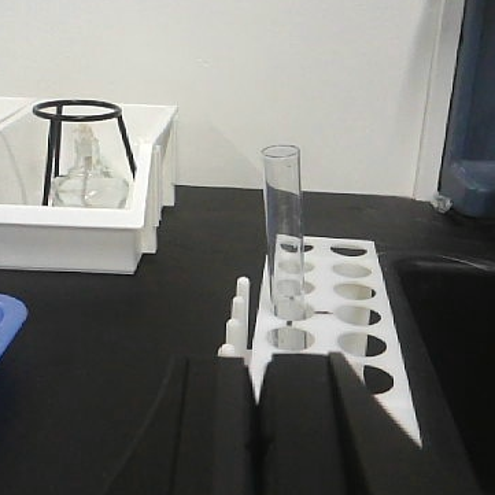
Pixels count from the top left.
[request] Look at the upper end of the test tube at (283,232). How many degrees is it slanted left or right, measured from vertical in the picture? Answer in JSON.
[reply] {"direction": "left", "degrees": 3}
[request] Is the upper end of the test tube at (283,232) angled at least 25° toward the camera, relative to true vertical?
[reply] no
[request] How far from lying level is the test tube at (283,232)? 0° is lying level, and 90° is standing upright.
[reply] 72°
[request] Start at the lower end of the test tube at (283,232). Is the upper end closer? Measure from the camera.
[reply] yes
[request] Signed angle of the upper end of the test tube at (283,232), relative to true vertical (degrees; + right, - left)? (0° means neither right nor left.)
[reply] -5
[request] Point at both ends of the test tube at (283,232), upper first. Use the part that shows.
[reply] (279,145) and (288,320)
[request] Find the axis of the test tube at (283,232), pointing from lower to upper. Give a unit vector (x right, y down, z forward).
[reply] x=-0.08, y=-0.77, z=-0.63
